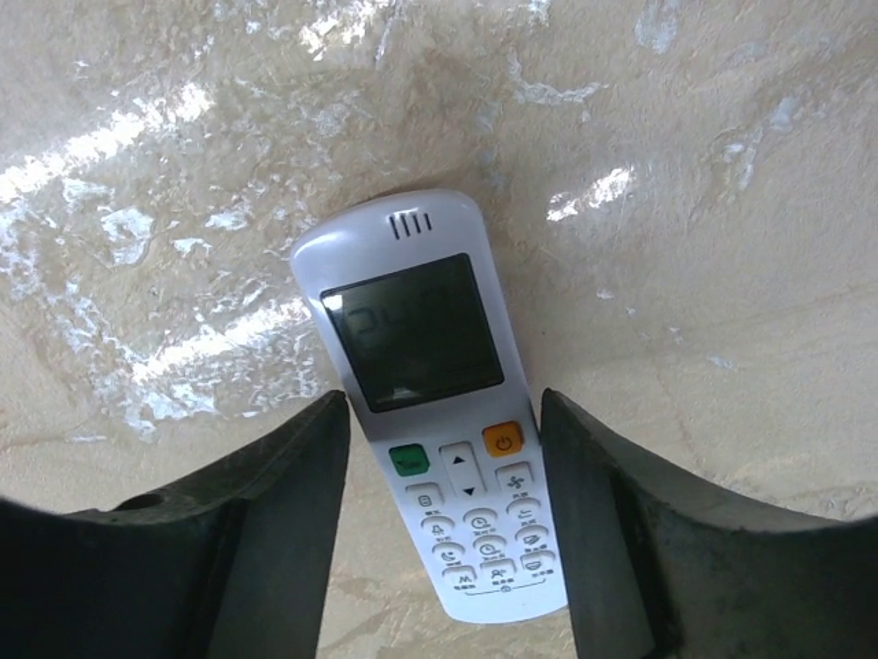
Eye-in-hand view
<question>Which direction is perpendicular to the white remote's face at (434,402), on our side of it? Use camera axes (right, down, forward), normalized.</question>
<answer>x=-0.03, y=0.45, z=-0.89</answer>
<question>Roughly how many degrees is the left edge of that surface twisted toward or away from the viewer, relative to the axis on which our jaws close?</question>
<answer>0°</answer>
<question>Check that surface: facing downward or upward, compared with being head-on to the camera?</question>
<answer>downward</answer>
